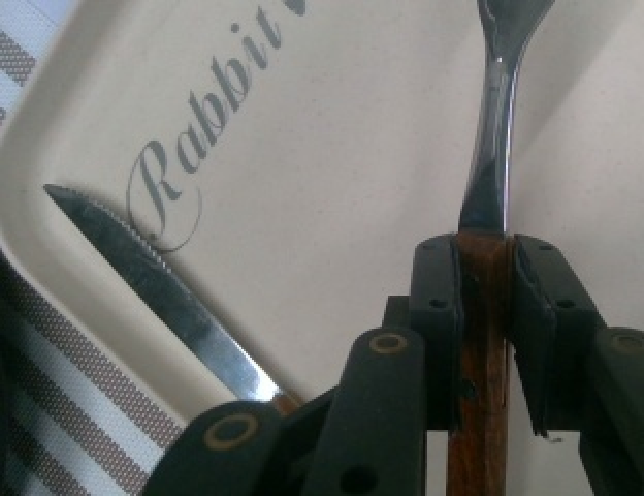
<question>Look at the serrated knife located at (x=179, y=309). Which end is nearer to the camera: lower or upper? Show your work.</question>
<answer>Ends: lower (x=285, y=419); upper (x=56, y=180)
Axis, upper to lower (right, down, forward): x=0.68, y=0.70, z=-0.22
Result: Lower.</answer>
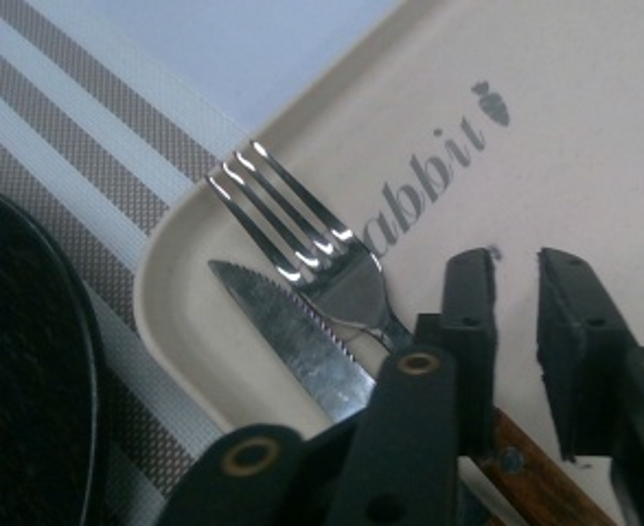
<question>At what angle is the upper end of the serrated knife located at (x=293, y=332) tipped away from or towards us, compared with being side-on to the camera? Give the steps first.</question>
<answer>Ends: upper (x=221, y=252); lower (x=362, y=408)
Axis, lower to upper (right, down, forward): x=-0.61, y=-0.65, z=0.46
Result: 24° away.</answer>
